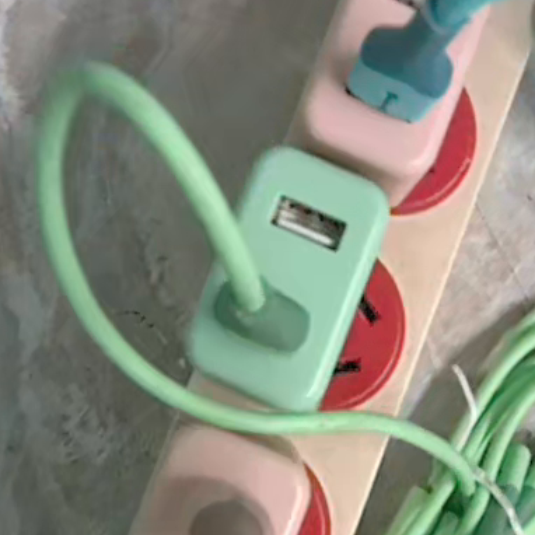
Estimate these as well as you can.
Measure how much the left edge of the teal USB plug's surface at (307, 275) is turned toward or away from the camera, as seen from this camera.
Away by 9°.

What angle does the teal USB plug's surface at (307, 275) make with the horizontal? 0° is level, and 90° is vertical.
12°.

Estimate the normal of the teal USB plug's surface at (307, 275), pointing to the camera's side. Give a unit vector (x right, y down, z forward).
x=-0.19, y=-0.03, z=-0.98

